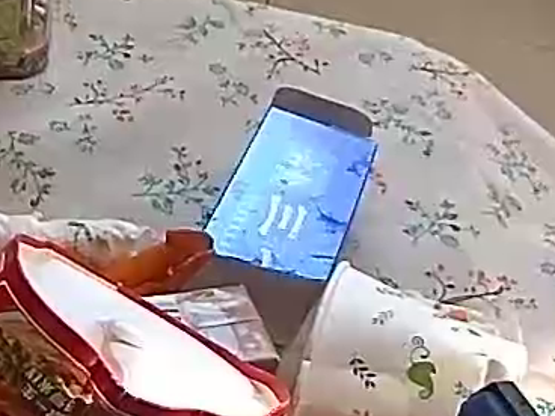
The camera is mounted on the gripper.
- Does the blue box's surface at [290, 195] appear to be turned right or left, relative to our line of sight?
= Right
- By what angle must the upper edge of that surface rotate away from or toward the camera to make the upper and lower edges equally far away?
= Turn it toward the camera by 49 degrees
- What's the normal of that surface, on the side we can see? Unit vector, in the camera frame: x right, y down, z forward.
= x=0.18, y=-0.73, z=-0.66
